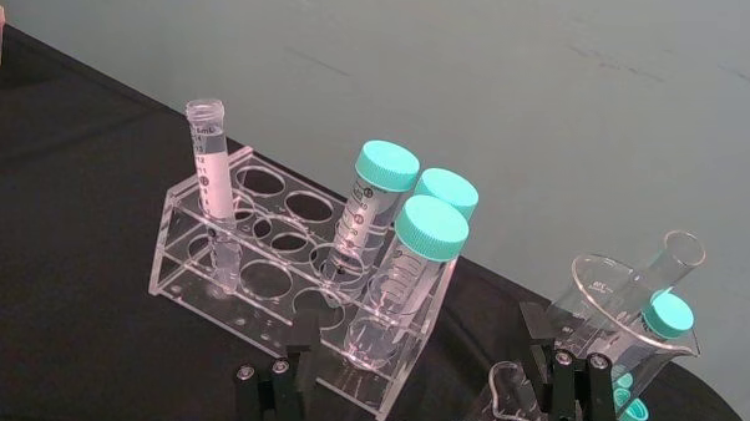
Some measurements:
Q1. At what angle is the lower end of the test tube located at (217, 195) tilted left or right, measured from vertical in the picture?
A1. right by 8°

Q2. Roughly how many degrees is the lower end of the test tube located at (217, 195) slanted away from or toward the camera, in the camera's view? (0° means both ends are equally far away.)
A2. away by 26°

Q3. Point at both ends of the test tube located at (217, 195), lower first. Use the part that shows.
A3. (231, 293) and (204, 99)

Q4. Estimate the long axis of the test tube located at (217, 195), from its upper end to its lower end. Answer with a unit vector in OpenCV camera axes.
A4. [0.01, 0.88, 0.47]

